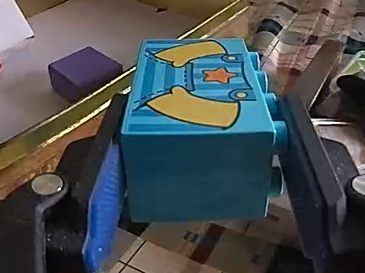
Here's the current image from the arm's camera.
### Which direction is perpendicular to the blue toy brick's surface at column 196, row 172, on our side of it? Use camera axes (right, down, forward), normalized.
x=-0.03, y=0.57, z=-0.82

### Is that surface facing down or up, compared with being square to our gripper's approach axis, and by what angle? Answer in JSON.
{"direction": "down", "degrees": 1}

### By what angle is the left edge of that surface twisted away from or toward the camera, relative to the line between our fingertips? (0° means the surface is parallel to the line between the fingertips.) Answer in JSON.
{"direction": "toward", "degrees": 1}

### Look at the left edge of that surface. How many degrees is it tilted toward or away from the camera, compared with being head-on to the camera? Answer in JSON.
{"direction": "none", "degrees": 0}

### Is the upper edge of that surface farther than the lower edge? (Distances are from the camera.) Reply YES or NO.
NO

